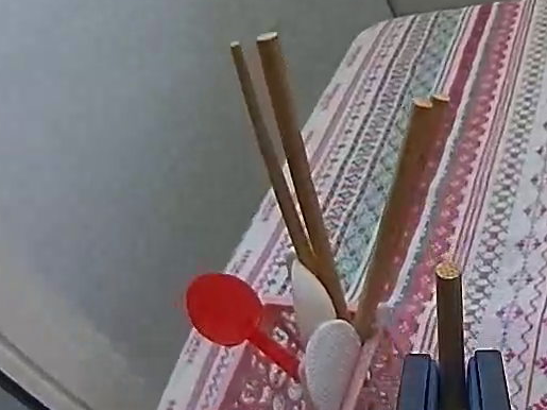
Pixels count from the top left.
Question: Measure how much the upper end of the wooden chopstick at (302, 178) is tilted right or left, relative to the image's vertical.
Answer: 15° left.

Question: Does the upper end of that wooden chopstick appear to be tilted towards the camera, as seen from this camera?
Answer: Yes.

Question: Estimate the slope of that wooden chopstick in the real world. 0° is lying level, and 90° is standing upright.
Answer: 73°.

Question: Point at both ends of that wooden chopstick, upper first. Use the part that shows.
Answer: (266, 34) and (342, 321)

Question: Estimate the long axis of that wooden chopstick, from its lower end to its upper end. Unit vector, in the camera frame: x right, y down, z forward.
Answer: x=-0.26, y=-0.83, z=-0.50

